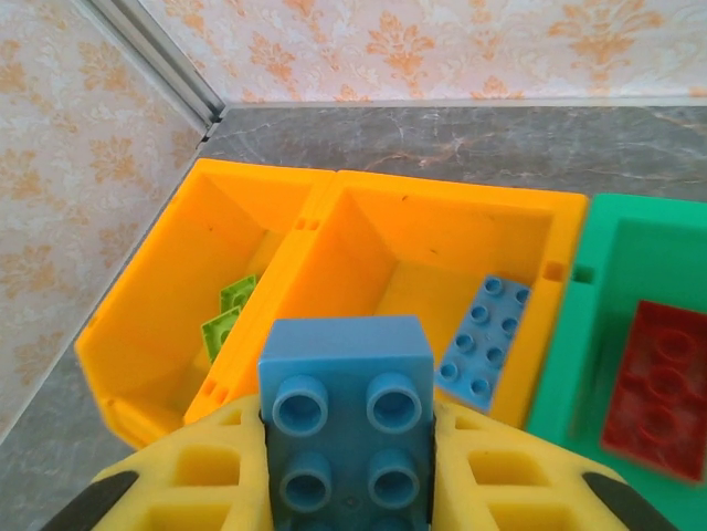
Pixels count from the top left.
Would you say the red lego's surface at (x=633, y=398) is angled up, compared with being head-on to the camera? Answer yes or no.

yes

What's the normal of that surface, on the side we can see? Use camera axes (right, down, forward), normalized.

(-0.41, -0.47, -0.78)

